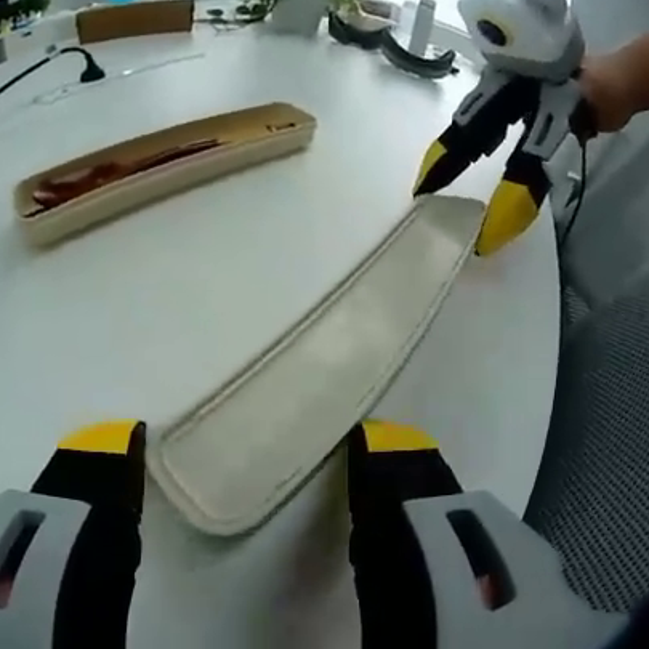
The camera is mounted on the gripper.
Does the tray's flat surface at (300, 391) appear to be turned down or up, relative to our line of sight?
up

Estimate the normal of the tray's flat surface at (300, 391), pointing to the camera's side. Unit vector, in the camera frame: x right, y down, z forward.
[0.11, -0.61, -0.78]

